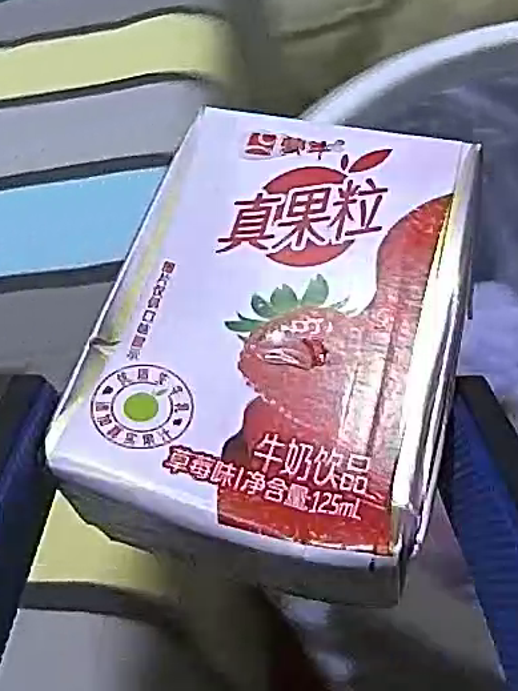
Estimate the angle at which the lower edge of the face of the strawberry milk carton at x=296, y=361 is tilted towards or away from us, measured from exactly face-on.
Towards us by 27°
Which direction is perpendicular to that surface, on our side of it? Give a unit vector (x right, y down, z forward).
(-0.11, -0.48, -0.87)
